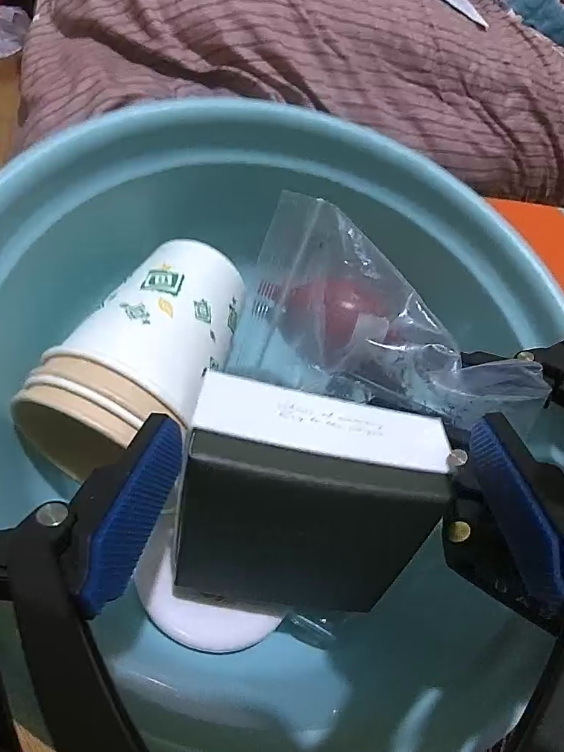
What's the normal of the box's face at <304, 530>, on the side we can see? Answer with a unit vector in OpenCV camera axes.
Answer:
(-0.07, 0.55, -0.83)
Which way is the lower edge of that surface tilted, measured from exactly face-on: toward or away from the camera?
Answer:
Away from the camera.
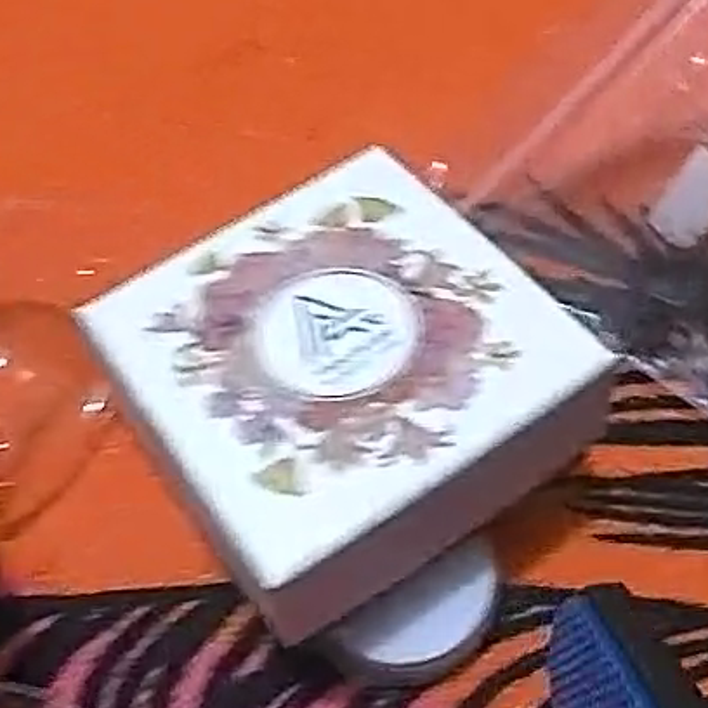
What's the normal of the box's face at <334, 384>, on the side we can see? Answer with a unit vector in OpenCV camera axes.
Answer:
(-0.08, -0.59, -0.80)
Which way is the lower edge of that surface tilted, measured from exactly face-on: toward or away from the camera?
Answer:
Toward the camera.
